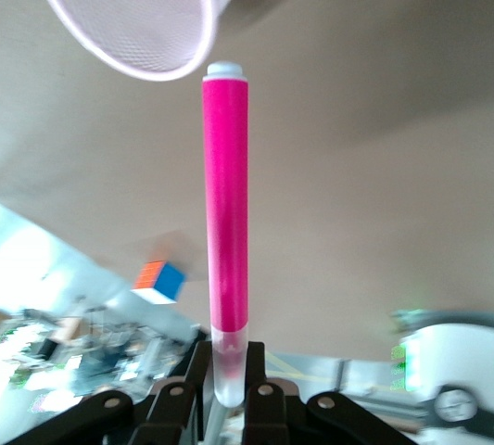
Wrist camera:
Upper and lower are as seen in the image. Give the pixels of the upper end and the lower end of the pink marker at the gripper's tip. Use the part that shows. (224, 62) and (232, 406)
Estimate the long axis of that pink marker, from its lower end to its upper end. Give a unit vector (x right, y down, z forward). [0.01, -0.89, -0.45]
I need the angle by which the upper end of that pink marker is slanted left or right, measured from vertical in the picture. 1° left
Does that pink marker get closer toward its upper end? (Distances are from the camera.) yep
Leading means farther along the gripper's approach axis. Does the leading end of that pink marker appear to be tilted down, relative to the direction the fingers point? yep
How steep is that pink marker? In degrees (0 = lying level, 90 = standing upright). 29°
